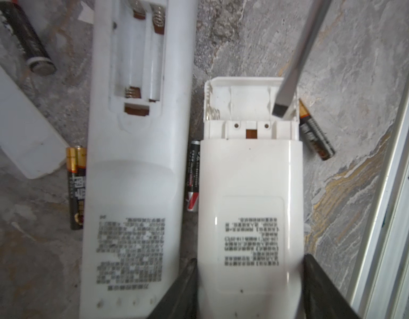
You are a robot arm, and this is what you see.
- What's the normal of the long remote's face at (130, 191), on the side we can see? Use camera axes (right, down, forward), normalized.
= x=-0.04, y=0.05, z=-1.00
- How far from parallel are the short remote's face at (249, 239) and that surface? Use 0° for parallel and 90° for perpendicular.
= 14 degrees.
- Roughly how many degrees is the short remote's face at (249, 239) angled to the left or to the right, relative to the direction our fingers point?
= 1 degree left.
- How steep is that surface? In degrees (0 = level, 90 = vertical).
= 14 degrees.
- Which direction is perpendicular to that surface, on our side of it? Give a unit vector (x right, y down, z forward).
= x=-0.24, y=-0.10, z=-0.97
